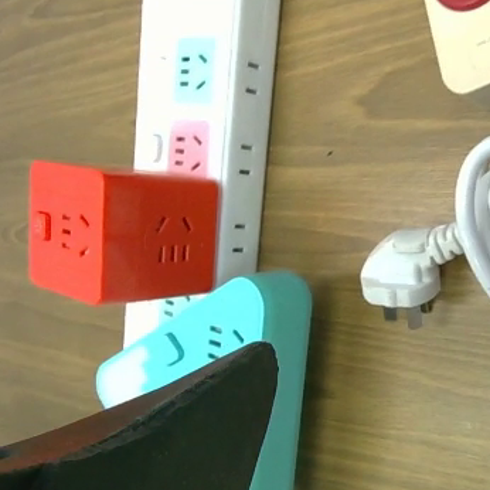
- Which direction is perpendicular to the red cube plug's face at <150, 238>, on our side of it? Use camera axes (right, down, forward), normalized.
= [0.64, 0.17, -0.75]
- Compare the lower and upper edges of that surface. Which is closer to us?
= Upper
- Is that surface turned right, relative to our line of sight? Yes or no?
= Yes
